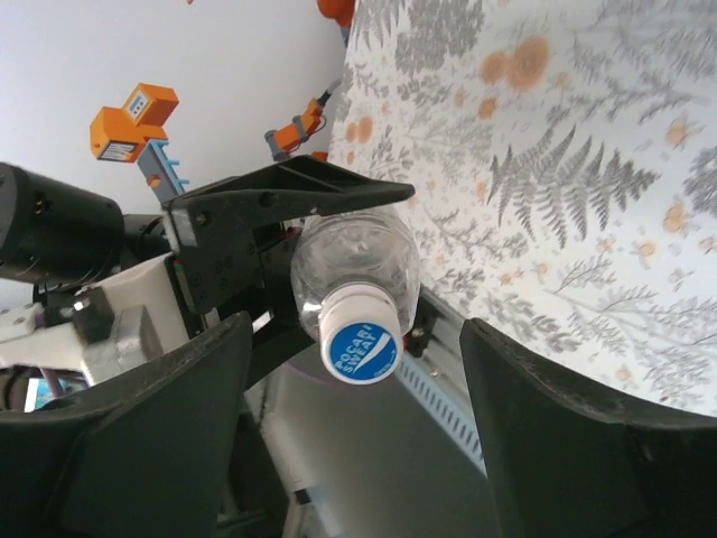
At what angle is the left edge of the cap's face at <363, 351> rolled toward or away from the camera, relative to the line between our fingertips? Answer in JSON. {"direction": "toward", "degrees": 4}
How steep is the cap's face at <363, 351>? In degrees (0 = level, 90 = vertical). 64 degrees
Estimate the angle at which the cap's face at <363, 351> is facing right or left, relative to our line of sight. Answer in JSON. {"direction": "right", "degrees": 4}
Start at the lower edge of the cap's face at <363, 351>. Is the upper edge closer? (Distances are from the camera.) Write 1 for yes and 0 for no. 1
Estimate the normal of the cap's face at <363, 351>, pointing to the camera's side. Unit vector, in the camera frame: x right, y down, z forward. [0.05, 0.37, -0.93]
